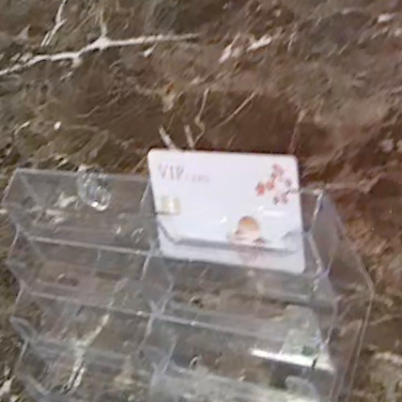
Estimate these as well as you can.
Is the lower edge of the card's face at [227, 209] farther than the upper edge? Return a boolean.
true
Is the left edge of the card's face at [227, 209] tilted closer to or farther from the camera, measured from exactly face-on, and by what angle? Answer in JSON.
{"direction": "farther", "degrees": 31}
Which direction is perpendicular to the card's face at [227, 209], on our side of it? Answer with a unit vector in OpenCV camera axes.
x=-0.51, y=0.33, z=-0.79
